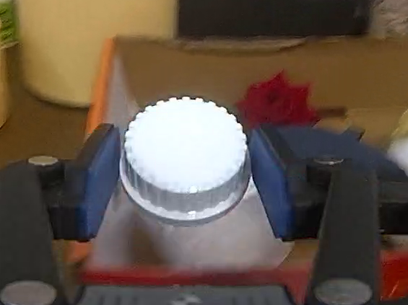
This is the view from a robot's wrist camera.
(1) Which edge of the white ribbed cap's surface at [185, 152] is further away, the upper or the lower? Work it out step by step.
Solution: Normal (right, down, forward): [-0.02, -0.53, -0.85]
Result: upper
